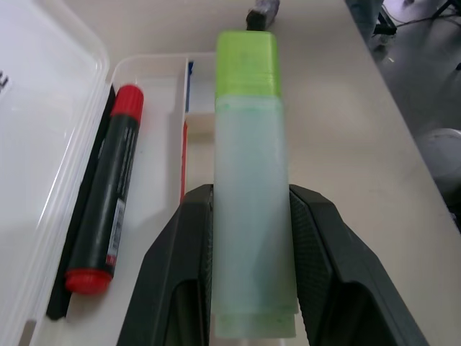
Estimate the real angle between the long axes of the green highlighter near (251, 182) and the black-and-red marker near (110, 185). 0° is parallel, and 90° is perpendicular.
17°
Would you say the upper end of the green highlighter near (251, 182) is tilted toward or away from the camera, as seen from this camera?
away
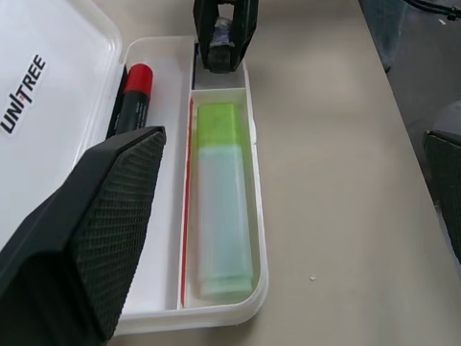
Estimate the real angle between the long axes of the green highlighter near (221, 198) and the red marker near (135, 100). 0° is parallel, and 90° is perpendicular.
7°
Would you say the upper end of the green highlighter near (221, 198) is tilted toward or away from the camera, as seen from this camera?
away
